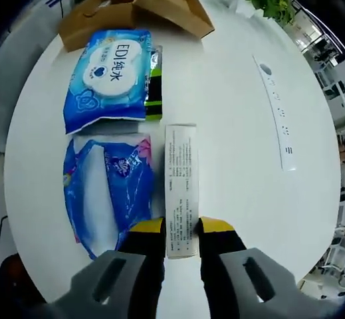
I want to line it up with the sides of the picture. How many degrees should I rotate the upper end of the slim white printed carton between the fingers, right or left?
0°
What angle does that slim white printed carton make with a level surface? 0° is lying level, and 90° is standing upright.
1°
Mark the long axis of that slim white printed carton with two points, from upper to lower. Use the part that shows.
[181, 123] and [181, 259]
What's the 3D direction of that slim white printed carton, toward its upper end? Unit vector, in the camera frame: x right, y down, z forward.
x=0.01, y=-0.99, z=0.16
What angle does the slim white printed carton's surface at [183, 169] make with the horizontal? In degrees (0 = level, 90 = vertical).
8°
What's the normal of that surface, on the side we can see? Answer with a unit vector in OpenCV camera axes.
x=0.01, y=-0.10, z=-0.99
